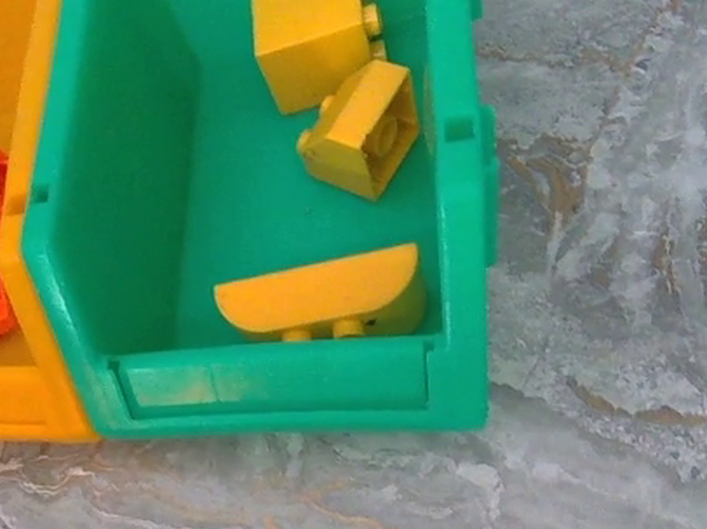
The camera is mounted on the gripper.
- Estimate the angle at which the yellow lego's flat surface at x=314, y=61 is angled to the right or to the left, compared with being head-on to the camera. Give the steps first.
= Normal (right, down, forward): x=0.05, y=0.86, z=-0.50
Result: 2 degrees right
